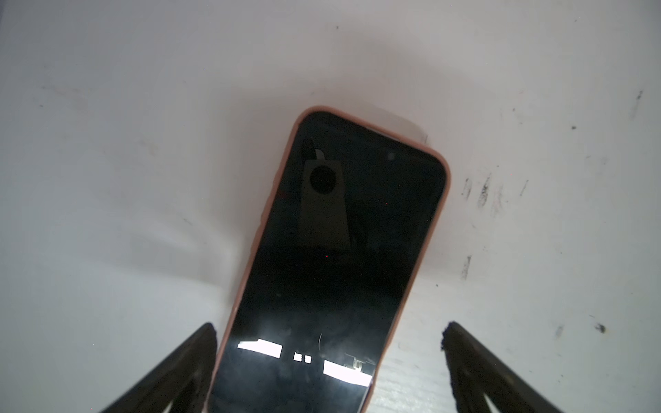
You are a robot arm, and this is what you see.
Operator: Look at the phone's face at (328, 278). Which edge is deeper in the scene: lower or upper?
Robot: Lower.
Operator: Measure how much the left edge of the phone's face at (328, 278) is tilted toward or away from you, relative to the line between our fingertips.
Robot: 0°.
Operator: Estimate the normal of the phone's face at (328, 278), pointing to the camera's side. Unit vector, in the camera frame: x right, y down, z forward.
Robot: x=0.03, y=0.11, z=-0.99
